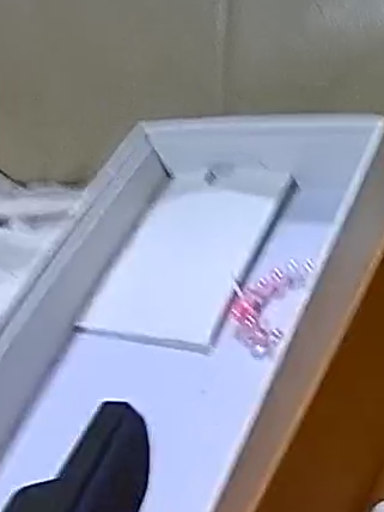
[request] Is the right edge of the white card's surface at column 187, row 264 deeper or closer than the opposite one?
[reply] closer
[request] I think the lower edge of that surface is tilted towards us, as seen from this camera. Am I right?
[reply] yep
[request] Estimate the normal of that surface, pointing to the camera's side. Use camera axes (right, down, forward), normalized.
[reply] [-0.40, -0.66, -0.63]
